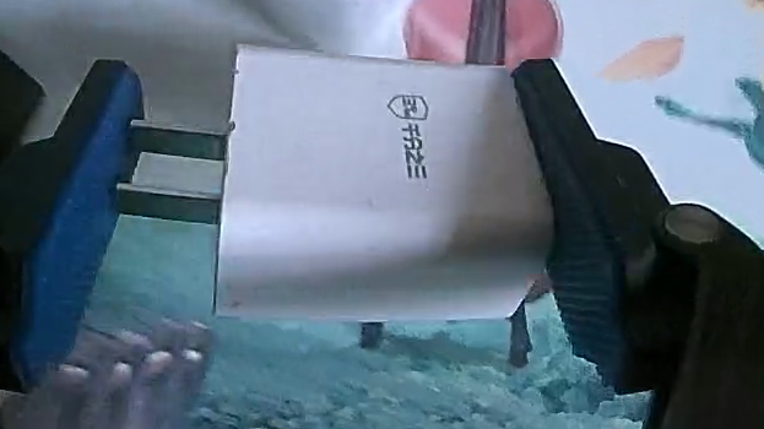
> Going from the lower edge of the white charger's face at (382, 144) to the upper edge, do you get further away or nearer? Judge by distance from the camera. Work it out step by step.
Normal (right, down, forward): x=0.15, y=-0.41, z=-0.90
Result: Further away.
